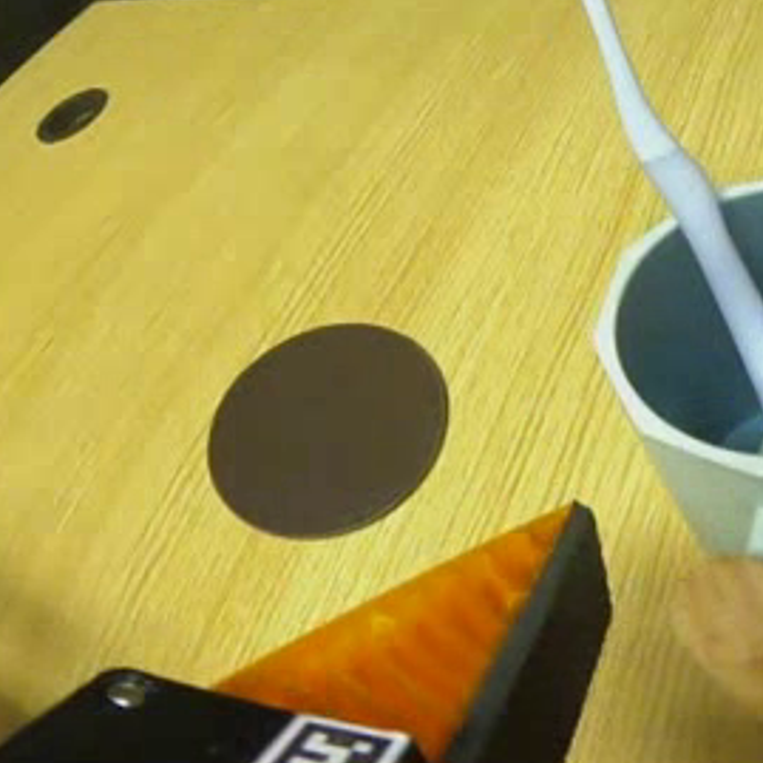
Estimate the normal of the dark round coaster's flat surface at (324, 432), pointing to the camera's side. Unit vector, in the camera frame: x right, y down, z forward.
[-0.41, -0.51, -0.76]
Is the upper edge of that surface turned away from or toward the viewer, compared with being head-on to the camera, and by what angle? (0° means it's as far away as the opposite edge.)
31° away from the viewer
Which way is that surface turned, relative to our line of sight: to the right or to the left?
to the left
